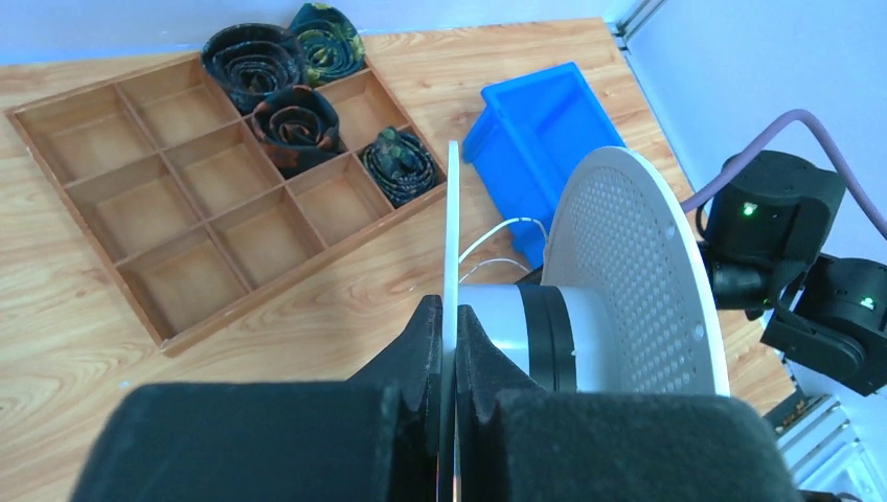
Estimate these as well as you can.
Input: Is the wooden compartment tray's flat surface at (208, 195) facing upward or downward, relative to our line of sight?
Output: upward
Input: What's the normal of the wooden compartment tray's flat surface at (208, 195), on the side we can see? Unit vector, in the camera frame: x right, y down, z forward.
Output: x=0.33, y=-0.31, z=-0.89
